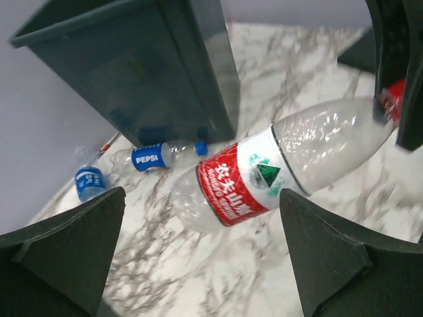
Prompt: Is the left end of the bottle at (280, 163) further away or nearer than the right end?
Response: Further away.

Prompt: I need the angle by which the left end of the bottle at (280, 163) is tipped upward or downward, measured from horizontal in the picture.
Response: 26° downward.

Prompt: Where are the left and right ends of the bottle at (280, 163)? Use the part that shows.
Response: (175, 214) and (408, 100)

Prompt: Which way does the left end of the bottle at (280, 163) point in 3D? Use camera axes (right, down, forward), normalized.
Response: x=-0.82, y=0.45, z=0.36

